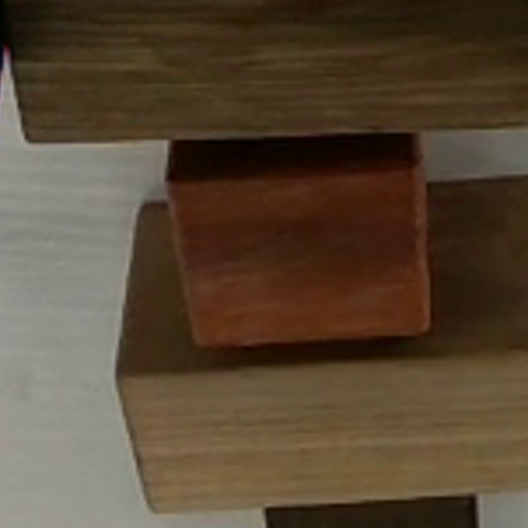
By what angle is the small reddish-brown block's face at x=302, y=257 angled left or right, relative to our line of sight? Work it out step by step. Normal (right, down, forward): [-0.04, 0.73, -0.68]
Result: left by 2 degrees
